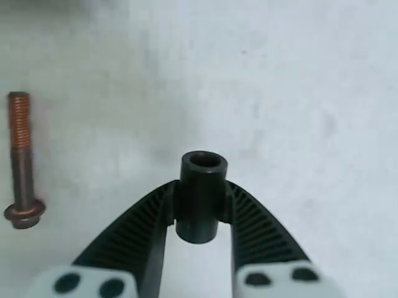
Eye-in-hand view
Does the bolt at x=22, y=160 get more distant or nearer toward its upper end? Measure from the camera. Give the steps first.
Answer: Ends: upper x=18, y=92; lower x=26, y=228
Axis, lower to upper (right, down, forward): (0.16, -0.92, -0.34)
Result: nearer
